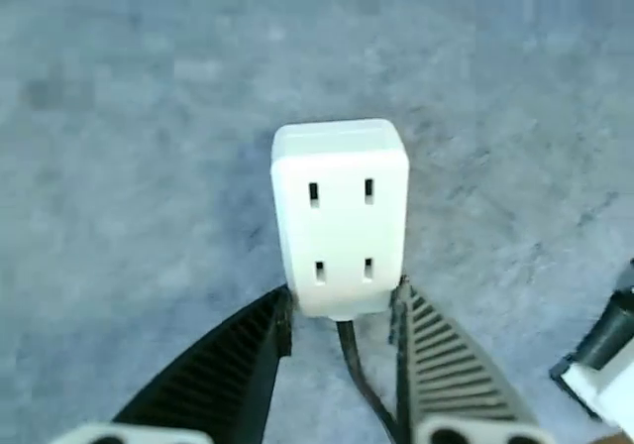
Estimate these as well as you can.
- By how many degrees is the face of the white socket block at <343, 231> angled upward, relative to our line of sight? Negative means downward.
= -38
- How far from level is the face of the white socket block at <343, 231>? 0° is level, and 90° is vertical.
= 17 degrees.
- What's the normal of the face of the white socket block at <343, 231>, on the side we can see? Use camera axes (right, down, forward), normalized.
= (0.06, 0.59, -0.80)
